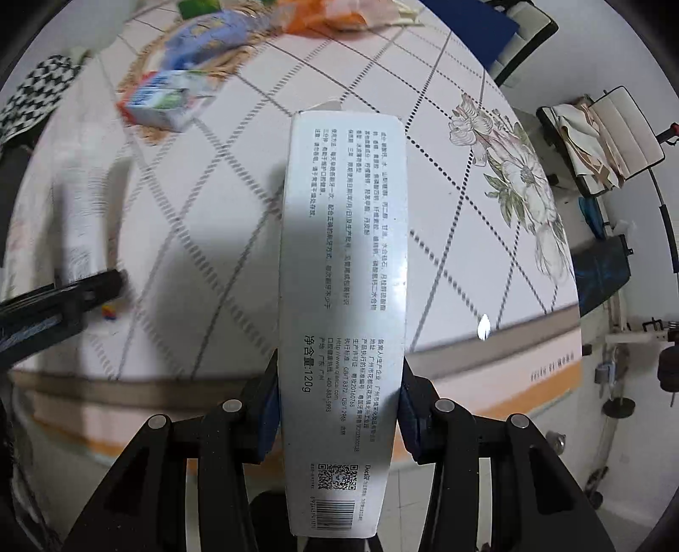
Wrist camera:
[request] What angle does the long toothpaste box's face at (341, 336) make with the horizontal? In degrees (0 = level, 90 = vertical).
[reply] 10 degrees
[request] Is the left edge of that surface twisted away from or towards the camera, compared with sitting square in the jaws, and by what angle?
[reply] Towards by 1 degree
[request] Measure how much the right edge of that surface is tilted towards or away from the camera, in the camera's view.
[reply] Away by 2 degrees
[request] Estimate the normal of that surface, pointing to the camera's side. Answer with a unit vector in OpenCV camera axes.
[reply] x=0.02, y=-0.03, z=-1.00
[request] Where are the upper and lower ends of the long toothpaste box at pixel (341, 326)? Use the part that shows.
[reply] (344, 110) and (336, 538)
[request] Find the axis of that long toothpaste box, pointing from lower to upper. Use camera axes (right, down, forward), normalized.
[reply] x=0.02, y=-1.00, z=0.03
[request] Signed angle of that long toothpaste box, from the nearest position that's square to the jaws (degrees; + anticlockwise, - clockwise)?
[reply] -1
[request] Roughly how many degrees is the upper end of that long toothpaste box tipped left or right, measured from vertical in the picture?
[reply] Right by 1 degree
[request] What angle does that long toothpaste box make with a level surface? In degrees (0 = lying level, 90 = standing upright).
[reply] 9 degrees
